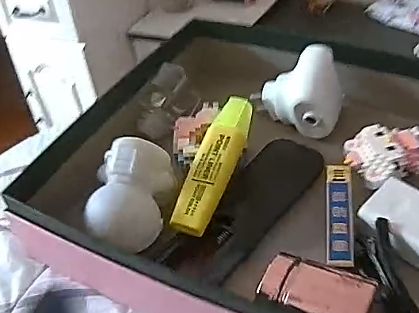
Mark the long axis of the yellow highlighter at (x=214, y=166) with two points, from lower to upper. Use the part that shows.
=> (x=184, y=234) and (x=244, y=98)
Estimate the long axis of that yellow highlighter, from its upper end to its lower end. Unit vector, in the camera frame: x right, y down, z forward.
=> x=-0.34, y=0.76, z=-0.55
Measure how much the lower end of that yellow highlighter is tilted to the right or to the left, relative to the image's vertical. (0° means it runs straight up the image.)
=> 24° left
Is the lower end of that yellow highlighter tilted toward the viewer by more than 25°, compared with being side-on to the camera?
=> yes
